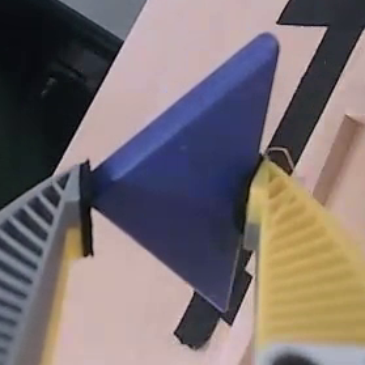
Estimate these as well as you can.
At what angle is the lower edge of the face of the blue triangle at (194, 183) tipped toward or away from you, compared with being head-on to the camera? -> 42 deg away
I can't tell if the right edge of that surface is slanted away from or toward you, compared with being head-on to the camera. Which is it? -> away
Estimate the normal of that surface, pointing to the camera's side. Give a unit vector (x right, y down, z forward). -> [0.32, 0.63, -0.71]
